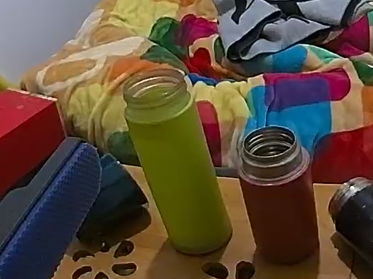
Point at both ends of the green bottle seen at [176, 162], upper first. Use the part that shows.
[149, 70] and [207, 253]
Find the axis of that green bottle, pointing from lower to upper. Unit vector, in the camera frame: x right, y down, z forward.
(-0.23, -0.83, -0.51)
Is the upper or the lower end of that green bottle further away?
the lower end
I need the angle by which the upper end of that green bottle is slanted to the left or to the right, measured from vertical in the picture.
to the left by 18°
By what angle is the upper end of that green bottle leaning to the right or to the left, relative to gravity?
to the left by 1°
